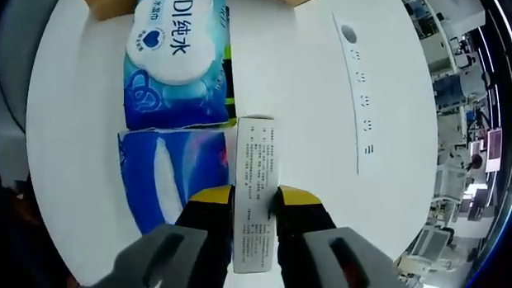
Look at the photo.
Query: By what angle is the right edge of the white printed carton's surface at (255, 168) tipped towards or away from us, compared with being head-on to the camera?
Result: away by 8 deg
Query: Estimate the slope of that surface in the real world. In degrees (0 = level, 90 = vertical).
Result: 12 deg
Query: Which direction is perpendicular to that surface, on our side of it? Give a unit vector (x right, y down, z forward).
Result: (0.14, -0.08, -0.99)
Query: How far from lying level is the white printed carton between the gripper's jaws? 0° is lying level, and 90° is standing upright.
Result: 5 deg
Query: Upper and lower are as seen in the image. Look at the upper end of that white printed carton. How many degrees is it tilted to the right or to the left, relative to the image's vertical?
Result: right by 3 deg
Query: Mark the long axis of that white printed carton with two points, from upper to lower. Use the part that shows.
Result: (258, 117) and (250, 274)
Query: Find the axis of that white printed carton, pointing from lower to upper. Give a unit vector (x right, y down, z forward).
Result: (0.05, -1.00, 0.05)
